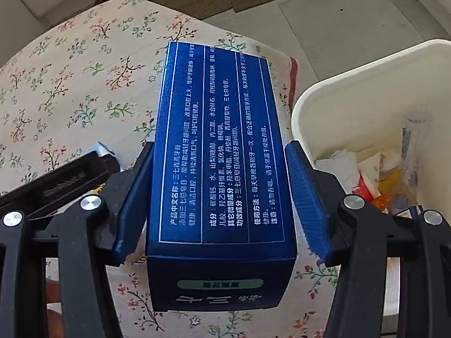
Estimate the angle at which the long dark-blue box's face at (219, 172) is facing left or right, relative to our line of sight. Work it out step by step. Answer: Normal (right, down, forward): (0.17, -0.42, -0.89)
Result: 9 degrees right
